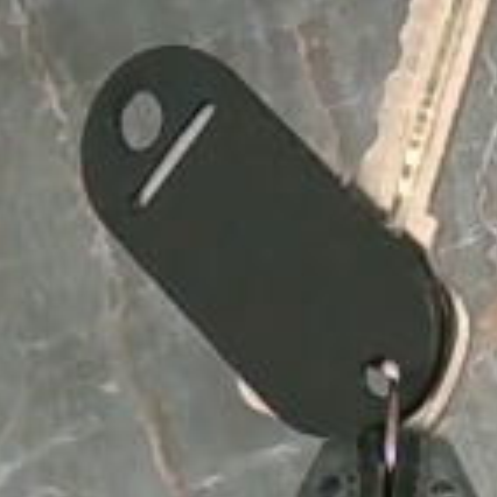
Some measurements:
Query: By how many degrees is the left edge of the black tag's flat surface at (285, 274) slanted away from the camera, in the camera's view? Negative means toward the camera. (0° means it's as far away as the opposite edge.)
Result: 27
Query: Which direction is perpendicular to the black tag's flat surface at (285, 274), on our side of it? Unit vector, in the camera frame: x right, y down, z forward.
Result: (-0.47, -0.14, -0.87)
